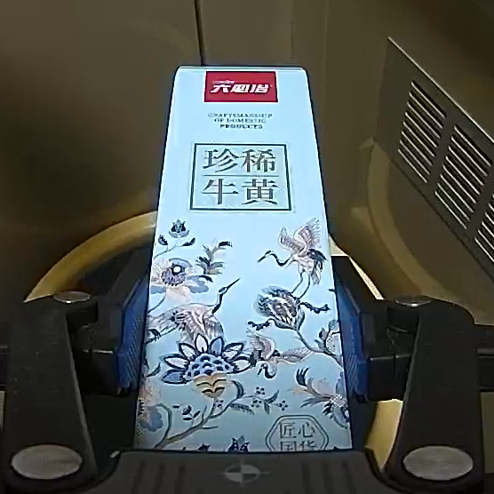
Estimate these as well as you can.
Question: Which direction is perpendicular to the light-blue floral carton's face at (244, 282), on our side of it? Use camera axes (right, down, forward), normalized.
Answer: (0.01, -0.66, -0.75)

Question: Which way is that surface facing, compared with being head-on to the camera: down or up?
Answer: up

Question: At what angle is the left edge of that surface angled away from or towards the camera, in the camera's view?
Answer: 1 degree towards the camera

